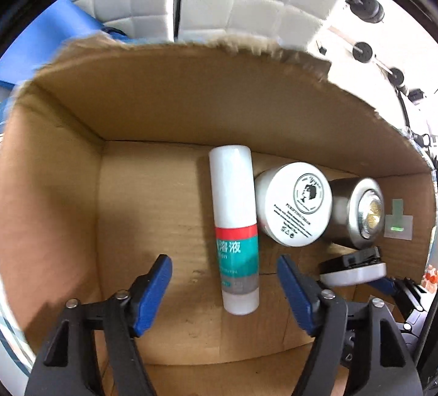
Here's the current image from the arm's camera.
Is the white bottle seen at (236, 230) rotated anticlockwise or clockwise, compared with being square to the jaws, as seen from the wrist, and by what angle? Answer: anticlockwise by 5 degrees
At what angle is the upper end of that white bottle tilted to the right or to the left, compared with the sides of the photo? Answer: to the left by 4 degrees
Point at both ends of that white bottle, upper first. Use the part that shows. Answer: (229, 145) and (241, 315)
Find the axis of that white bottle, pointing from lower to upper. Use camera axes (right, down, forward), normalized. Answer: (-0.08, -1.00, -0.05)
